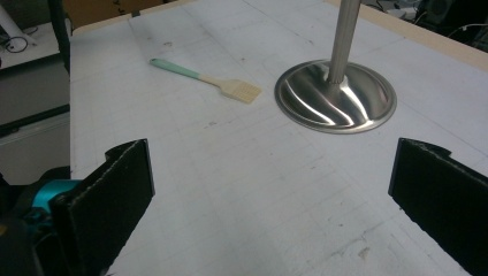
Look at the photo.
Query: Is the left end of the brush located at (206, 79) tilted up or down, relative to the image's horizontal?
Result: up
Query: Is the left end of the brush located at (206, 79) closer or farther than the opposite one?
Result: farther
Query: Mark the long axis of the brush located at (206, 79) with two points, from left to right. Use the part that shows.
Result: (150, 59) and (258, 97)
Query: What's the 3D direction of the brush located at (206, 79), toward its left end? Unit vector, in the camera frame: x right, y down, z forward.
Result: (-0.82, -0.37, 0.44)
